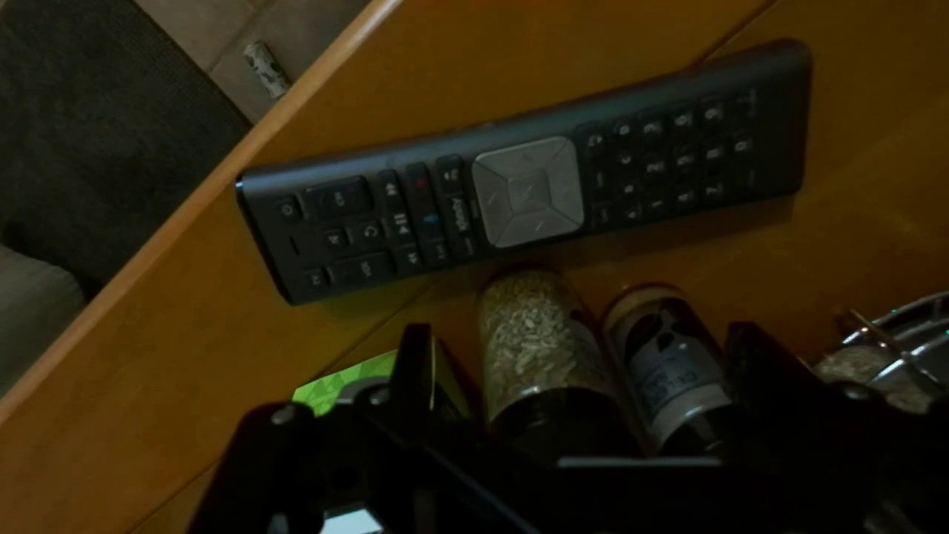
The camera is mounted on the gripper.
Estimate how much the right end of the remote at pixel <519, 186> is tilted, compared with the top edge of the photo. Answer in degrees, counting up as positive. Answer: 14
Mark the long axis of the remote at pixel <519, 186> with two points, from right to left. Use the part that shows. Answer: <818, 111> and <254, 254>
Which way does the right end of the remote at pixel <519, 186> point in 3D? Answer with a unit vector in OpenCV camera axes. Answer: [0.97, -0.24, -0.08]
